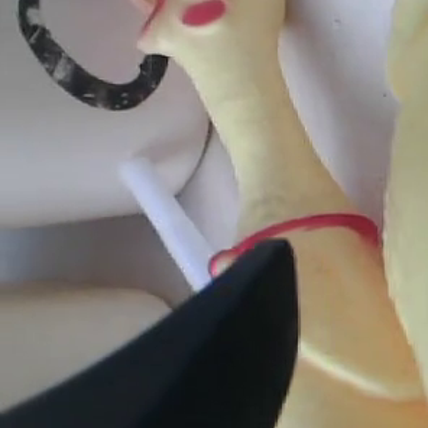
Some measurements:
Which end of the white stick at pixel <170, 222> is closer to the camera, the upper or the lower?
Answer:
lower
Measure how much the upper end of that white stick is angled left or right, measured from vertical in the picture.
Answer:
left by 33°
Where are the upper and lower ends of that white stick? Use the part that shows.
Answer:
<129, 160> and <209, 283>
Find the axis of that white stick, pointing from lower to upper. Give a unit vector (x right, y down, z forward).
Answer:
x=-0.50, y=-0.77, z=0.40
